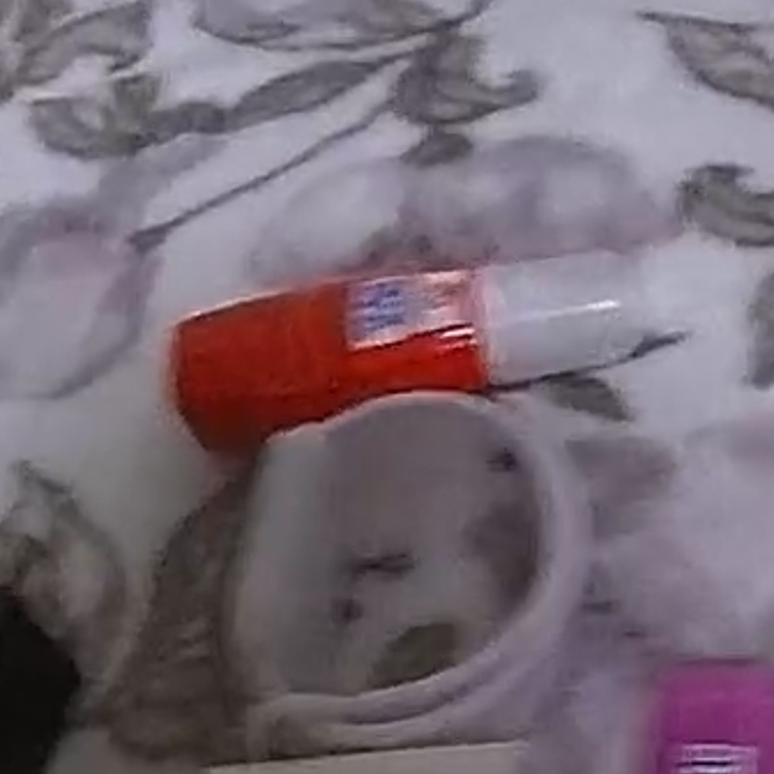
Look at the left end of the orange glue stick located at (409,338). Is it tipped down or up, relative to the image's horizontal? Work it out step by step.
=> Ends: left (166,387); right (653,299)
Result: down
